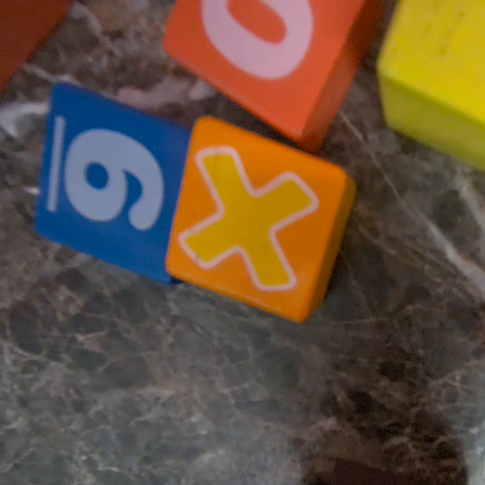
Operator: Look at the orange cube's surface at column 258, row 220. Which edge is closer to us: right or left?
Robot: right
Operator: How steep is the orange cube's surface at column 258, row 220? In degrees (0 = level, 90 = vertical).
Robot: 0°
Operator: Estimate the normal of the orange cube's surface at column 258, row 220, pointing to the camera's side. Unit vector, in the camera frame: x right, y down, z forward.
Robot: [-0.41, 0.06, -0.91]
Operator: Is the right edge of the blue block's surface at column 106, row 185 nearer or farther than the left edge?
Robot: nearer
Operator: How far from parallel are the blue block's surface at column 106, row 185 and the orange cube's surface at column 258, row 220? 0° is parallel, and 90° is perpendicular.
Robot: 0°
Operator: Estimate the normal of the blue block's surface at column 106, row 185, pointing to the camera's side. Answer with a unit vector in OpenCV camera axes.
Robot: [-0.41, 0.06, -0.91]
